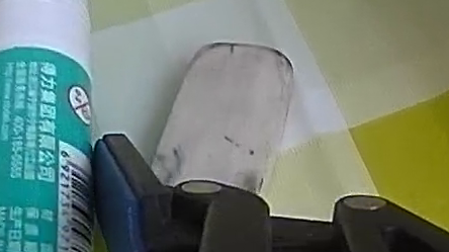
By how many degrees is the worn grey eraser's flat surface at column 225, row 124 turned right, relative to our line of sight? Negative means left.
-7

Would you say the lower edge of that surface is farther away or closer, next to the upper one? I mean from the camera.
closer

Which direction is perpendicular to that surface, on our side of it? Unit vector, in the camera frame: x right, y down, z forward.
(-0.10, -0.59, -0.80)

